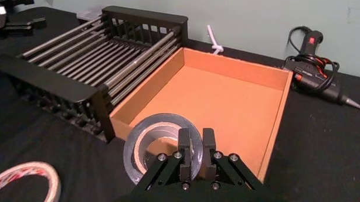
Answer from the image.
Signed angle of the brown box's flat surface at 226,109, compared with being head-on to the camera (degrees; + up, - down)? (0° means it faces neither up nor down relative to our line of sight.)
46
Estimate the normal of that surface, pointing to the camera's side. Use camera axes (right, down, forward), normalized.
x=-0.07, y=-0.74, z=-0.67
